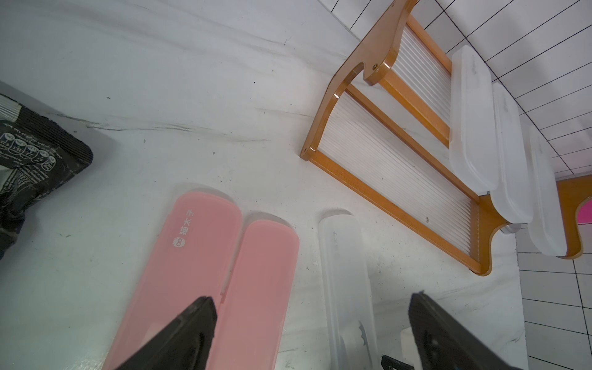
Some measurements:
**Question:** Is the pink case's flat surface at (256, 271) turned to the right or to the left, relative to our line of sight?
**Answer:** to the right

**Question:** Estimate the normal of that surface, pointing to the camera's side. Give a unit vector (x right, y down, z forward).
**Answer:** [0.43, -0.15, -0.89]

